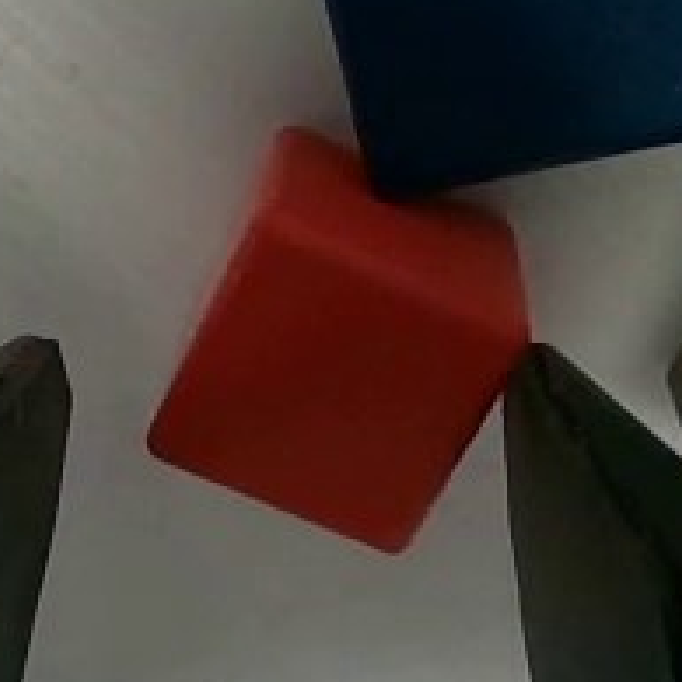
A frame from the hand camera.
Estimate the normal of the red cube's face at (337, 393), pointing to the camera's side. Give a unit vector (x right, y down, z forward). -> (-0.05, 0.43, -0.90)
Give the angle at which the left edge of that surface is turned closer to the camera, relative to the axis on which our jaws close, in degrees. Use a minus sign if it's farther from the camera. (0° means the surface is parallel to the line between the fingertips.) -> -3
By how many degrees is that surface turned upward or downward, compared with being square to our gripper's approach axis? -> Upward by 30°
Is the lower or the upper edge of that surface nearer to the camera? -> The upper edge
